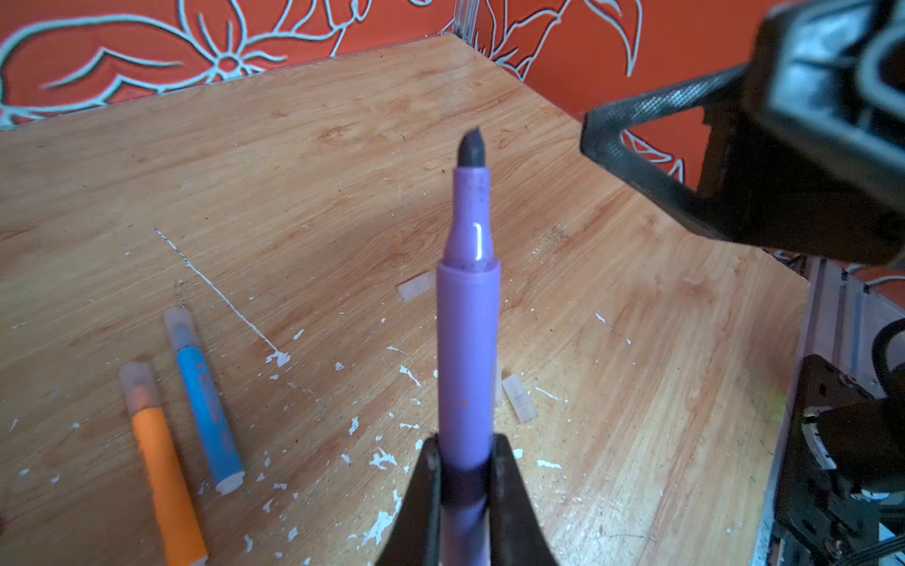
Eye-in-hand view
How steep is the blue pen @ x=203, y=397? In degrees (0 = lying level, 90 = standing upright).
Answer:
0 degrees
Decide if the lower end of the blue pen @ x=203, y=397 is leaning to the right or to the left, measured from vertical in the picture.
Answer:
right
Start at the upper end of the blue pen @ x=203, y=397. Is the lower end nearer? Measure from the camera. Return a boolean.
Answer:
true
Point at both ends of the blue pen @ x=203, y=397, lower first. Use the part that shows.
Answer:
x=233, y=490 and x=174, y=307
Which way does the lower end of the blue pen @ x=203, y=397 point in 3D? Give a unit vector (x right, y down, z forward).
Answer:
(0.58, 0.73, -0.35)
